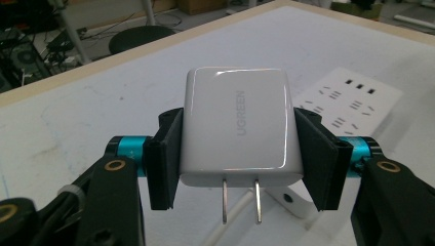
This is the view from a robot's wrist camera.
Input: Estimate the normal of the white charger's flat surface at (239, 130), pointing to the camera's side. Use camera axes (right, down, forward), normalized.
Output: [-0.02, -0.46, -0.89]
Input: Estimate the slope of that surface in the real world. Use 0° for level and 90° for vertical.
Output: 20 deg
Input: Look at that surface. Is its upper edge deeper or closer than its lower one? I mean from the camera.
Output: deeper
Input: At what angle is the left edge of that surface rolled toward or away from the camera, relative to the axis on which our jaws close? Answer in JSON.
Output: {"direction": "away", "degrees": 1}
